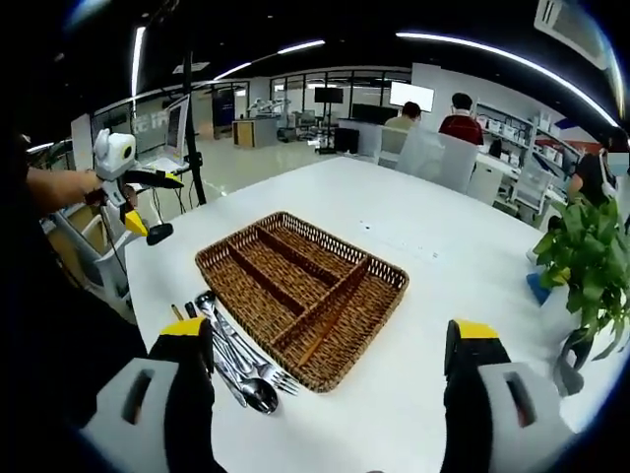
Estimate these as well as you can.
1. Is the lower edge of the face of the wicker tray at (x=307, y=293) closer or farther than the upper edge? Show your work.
Normal (right, down, forward): (0.00, -0.80, -0.60)
Result: Closer
